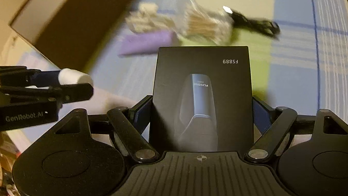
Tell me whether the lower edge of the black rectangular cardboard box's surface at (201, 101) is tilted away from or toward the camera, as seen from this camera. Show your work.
Normal (right, down, forward): x=-0.20, y=-0.26, z=-0.95
Result: toward the camera

